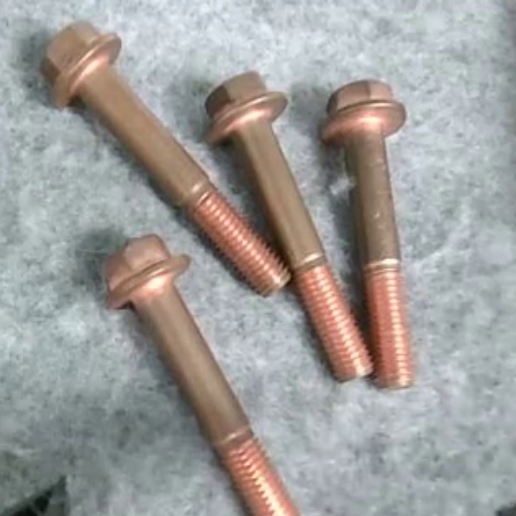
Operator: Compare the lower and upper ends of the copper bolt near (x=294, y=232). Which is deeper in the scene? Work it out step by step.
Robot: Ends: lower (x=357, y=378); upper (x=230, y=79)
Axis, upper to lower (right, down, forward): [0.39, 0.90, -0.19]
Result: the upper end
